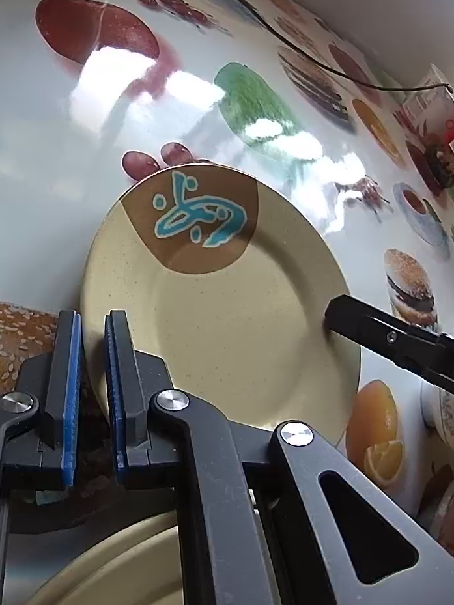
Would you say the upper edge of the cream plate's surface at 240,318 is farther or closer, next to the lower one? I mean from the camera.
Farther
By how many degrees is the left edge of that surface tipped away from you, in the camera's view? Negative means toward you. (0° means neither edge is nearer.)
-39
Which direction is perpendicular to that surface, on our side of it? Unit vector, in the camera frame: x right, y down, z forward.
[0.58, -0.24, -0.78]
